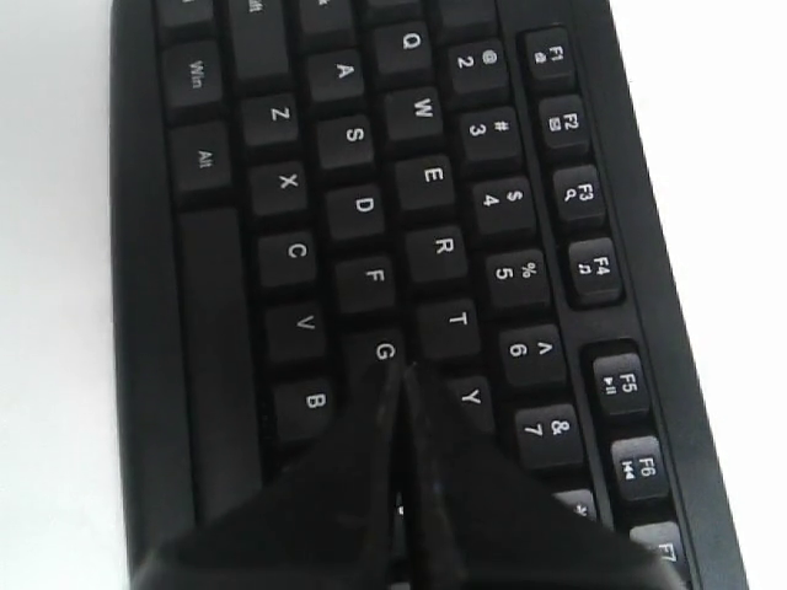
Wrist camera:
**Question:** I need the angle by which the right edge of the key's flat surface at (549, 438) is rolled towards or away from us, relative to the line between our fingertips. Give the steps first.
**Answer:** Normal (right, down, forward): x=-0.03, y=-0.17, z=-0.98
Line between the fingertips: x=1.00, y=0.02, z=0.02
Result: 3 degrees towards us

